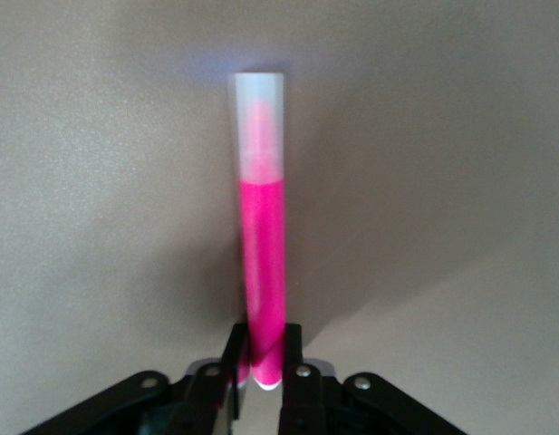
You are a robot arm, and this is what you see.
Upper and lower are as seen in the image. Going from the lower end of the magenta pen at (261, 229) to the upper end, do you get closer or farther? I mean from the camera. Closer
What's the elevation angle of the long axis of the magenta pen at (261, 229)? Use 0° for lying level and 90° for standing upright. 3°
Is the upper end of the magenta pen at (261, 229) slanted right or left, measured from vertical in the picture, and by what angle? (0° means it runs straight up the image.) Left by 2°
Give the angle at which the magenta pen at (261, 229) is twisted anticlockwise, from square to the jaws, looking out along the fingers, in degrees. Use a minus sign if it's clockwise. 0
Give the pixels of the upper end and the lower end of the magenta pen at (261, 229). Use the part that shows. (255, 72) and (268, 389)
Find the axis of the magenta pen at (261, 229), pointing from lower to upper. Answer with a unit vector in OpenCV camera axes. [-0.02, -0.94, -0.33]
